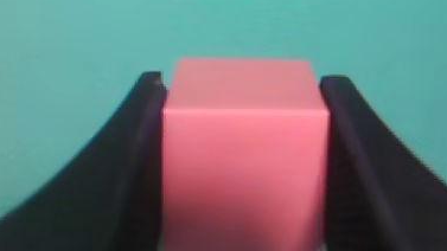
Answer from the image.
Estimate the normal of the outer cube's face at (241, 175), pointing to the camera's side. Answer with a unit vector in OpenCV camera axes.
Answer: [-0.02, 0.41, -0.91]
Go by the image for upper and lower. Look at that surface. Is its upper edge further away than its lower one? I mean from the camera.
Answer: Nope.
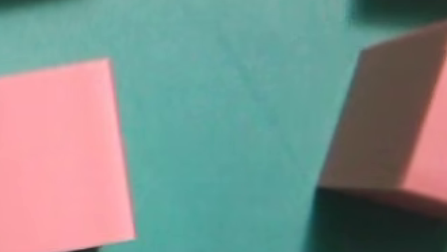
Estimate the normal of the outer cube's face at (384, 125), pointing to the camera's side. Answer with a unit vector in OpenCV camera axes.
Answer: [-0.91, -0.25, -0.34]
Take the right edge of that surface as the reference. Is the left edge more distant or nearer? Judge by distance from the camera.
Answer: More distant.
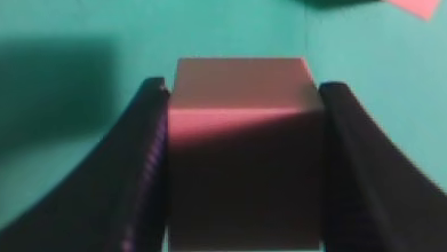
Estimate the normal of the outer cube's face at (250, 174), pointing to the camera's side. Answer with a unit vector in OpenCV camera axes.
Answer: [0.04, 0.30, -0.95]
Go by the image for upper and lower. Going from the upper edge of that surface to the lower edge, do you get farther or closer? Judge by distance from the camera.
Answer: Farther.
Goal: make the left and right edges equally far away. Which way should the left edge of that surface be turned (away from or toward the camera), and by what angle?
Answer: Turn it away from the camera by 5°.
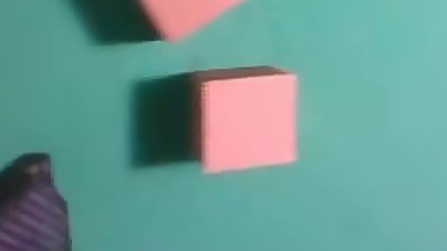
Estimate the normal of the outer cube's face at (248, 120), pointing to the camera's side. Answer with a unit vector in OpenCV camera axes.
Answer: [0.18, 0.24, -0.95]
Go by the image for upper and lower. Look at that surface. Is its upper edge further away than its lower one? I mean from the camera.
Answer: Nope.
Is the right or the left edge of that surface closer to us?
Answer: The left edge.
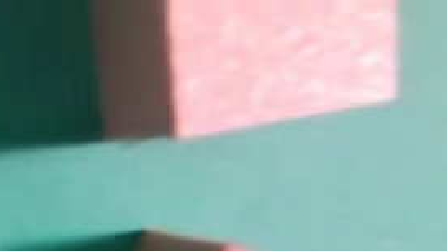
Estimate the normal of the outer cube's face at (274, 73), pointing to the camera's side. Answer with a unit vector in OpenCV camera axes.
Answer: [0.42, 0.04, -0.91]
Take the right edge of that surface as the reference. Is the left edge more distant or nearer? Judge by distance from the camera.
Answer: Nearer.
